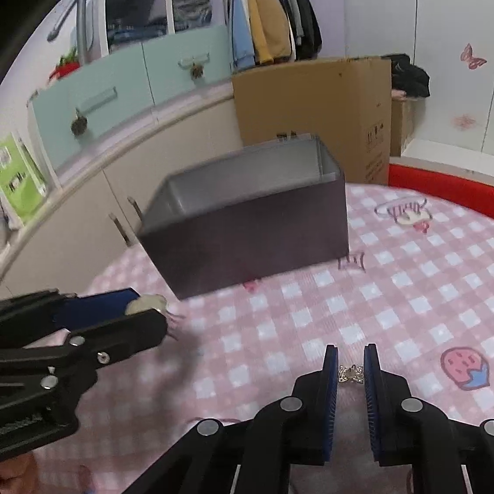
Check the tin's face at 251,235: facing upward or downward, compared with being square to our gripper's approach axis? Down
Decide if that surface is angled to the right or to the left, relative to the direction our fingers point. Right
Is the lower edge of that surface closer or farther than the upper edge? Farther
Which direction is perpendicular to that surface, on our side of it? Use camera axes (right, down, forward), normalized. x=0.04, y=0.60, z=-0.80
